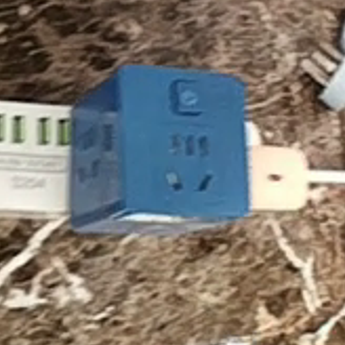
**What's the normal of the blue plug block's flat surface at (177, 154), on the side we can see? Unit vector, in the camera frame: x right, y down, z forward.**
(0.46, -0.19, -0.87)

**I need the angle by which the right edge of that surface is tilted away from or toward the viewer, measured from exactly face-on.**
away by 28 degrees

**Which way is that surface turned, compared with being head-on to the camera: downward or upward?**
up

